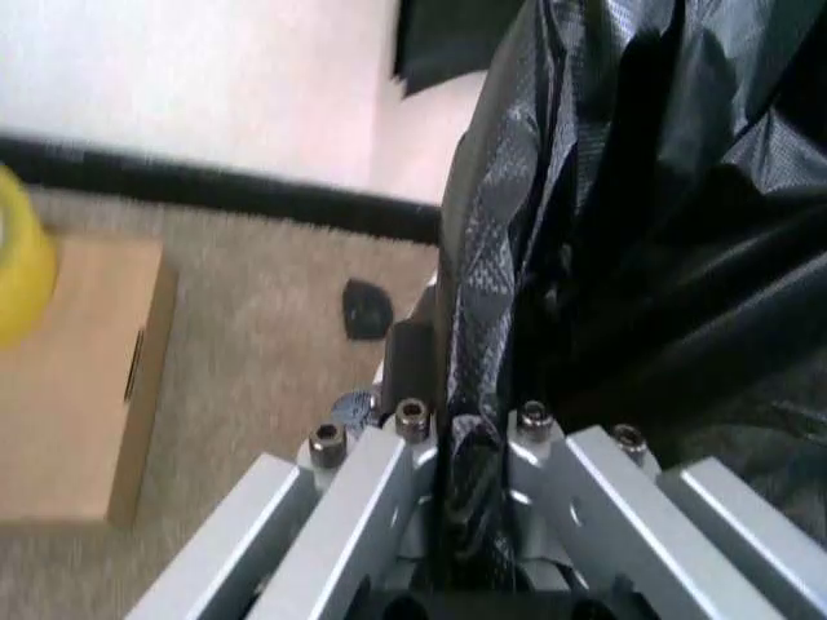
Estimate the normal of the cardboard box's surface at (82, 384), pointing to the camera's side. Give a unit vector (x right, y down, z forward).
[0.30, -0.48, -0.82]
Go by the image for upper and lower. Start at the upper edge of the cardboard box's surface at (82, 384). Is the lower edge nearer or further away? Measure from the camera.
nearer
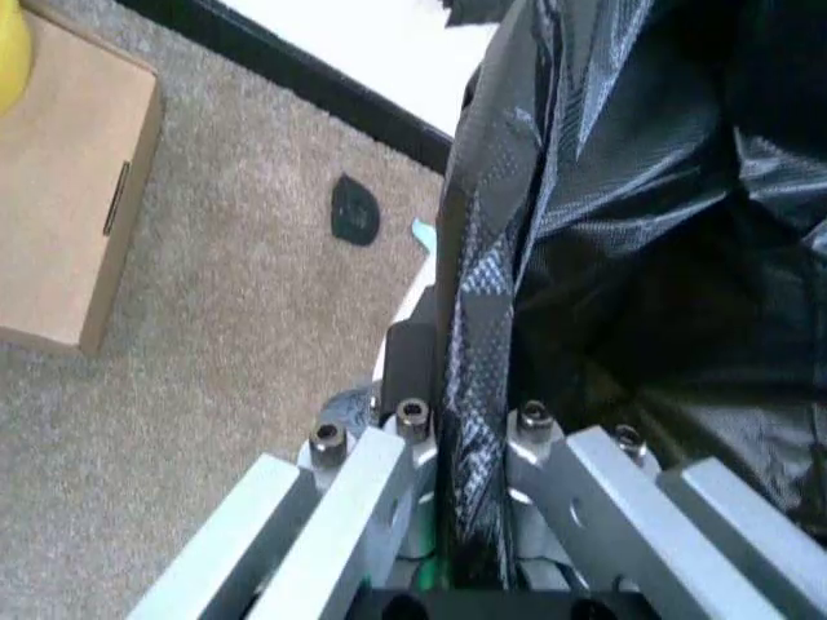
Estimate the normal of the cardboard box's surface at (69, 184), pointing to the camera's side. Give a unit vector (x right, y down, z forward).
[0.50, -0.21, -0.84]
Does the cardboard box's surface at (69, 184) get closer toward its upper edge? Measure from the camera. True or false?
false
